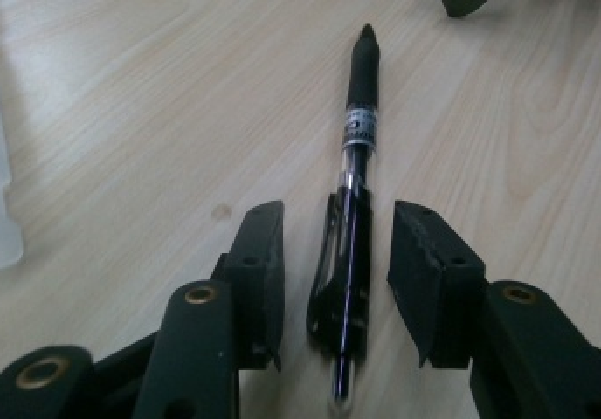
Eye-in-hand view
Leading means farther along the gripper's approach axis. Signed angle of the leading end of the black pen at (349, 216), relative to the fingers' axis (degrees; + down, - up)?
-43
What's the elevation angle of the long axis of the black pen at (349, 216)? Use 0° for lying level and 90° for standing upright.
2 degrees.
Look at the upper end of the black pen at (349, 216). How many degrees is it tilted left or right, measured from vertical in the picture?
Right by 6 degrees.
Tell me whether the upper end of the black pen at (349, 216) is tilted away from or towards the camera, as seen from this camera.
Away.
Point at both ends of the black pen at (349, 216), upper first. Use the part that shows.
(370, 25) and (328, 409)
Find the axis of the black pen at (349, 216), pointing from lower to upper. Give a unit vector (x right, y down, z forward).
x=0.16, y=-0.86, z=0.49
